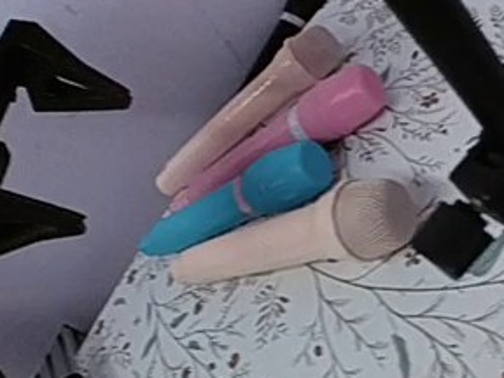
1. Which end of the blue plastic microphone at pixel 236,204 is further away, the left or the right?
Left
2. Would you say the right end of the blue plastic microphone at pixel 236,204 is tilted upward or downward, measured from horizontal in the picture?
Up
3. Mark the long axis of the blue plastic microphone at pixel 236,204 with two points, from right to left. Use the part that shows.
331,159 and 141,250
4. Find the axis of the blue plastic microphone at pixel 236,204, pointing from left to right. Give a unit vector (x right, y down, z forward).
[0.61, -0.29, -0.73]
